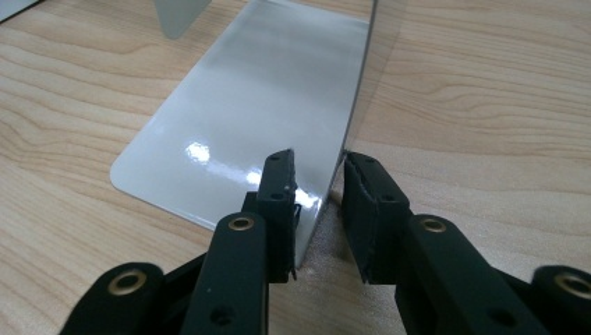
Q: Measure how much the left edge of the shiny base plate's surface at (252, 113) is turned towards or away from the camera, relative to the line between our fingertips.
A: Away from the camera by 1 degree.
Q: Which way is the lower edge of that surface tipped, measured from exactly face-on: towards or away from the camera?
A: Towards the camera.
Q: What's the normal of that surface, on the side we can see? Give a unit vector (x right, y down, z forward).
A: (-0.02, -0.51, -0.86)
